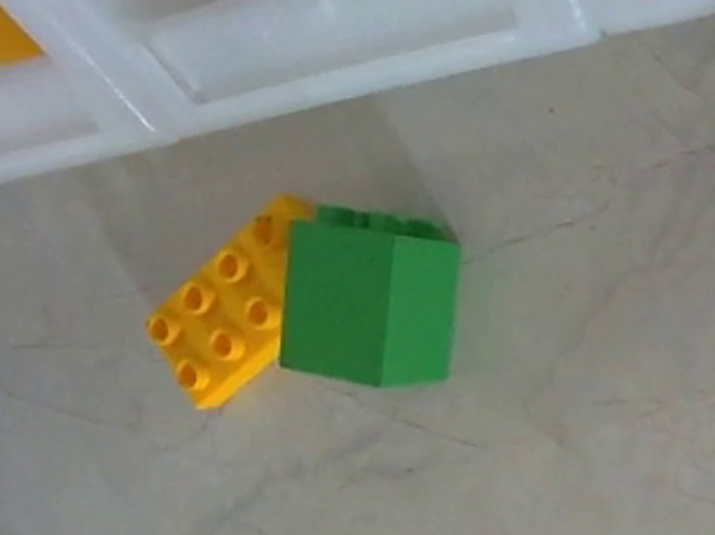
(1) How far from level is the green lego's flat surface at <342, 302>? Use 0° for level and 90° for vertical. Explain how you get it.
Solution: Normal (right, down, forward): [-0.58, -0.03, -0.82]
Up: [-0.58, -0.03, -0.82]
Result: 0°
